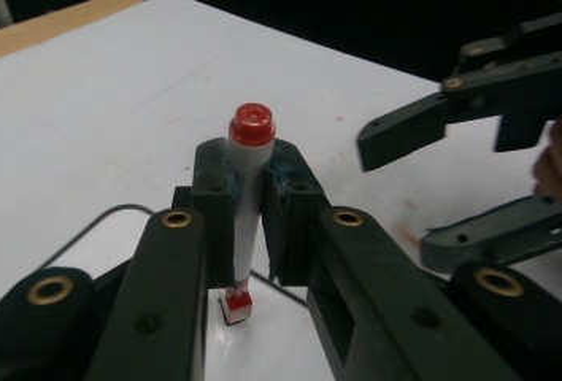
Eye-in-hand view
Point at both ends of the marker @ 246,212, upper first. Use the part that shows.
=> 253,103 and 239,324
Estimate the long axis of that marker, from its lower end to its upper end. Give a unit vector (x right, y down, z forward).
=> x=0.11, y=-0.80, z=-0.59
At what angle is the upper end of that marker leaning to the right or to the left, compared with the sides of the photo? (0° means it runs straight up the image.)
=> 4° right
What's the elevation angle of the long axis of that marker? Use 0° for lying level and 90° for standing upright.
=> 79°
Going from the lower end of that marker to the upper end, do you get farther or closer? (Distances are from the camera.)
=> closer
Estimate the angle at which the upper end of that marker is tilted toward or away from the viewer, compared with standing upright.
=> 10° away
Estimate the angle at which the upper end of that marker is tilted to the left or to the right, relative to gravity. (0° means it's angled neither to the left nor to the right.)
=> 6° left
